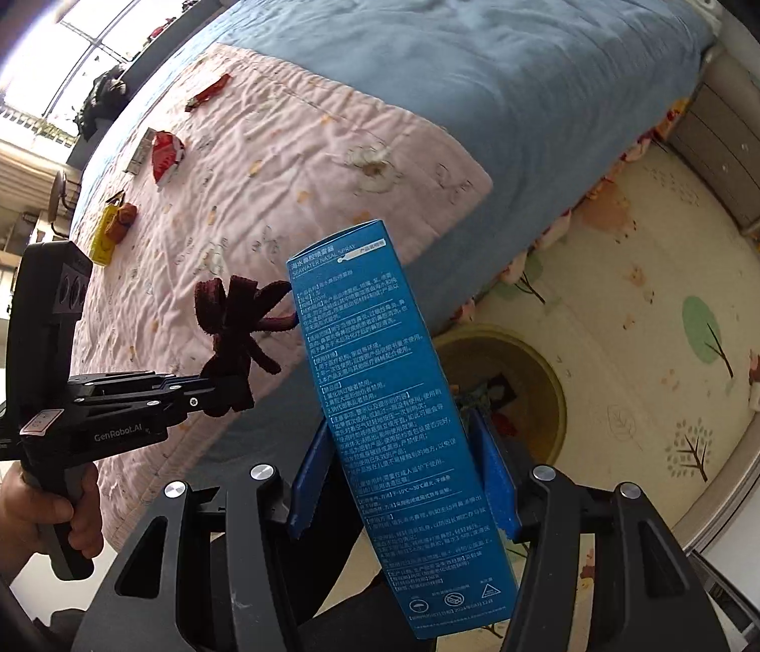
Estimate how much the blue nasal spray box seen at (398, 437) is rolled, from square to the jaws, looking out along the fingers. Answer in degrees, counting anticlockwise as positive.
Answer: 22
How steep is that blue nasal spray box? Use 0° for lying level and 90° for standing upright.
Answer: 4 degrees
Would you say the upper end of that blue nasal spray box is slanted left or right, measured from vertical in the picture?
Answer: left
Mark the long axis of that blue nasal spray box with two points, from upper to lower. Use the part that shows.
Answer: (333, 232) and (472, 632)
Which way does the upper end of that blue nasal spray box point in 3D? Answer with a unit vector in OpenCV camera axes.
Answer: x=-0.30, y=-0.90, z=0.31
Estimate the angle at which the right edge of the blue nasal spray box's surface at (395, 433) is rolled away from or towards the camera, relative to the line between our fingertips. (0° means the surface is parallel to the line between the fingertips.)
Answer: 10 degrees towards
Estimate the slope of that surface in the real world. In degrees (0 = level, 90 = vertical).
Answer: 10 degrees
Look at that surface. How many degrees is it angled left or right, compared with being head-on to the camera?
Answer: 11 degrees left
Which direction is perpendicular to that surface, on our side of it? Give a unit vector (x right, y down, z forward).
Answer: x=-0.23, y=-0.25, z=-0.94
